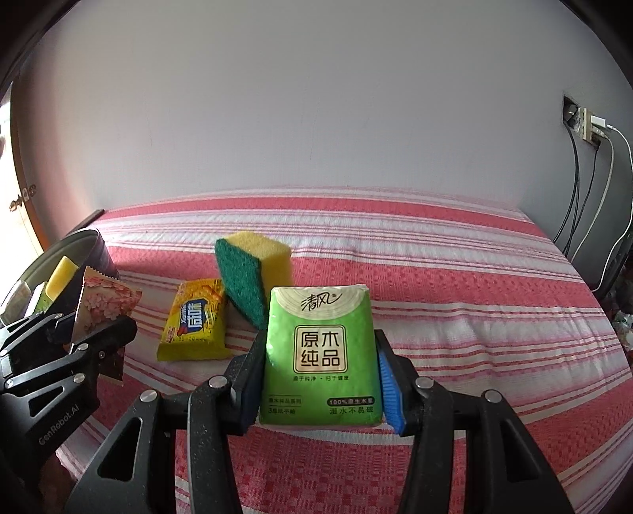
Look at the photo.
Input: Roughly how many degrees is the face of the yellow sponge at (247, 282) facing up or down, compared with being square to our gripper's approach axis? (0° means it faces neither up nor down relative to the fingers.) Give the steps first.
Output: Normal (right, down, forward): x=-0.59, y=0.41, z=-0.69
Fingers: x=0.01, y=-0.19, z=0.98
Result: 19 degrees down.
